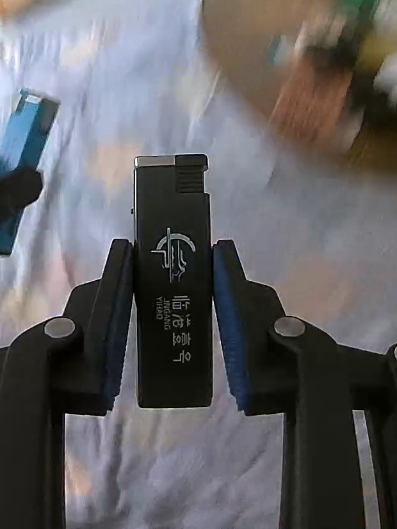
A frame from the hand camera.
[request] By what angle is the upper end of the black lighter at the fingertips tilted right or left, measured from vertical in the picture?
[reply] left by 2°
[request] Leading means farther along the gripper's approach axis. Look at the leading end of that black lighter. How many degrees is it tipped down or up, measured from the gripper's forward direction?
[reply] up by 57°
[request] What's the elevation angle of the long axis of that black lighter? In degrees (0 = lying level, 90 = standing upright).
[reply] 9°
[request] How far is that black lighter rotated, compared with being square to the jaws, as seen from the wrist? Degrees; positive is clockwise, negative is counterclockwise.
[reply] -3
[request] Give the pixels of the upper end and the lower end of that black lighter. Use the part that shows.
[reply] (167, 155) and (177, 409)
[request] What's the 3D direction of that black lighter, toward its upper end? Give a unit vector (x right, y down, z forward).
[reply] (-0.05, -1.00, 0.02)
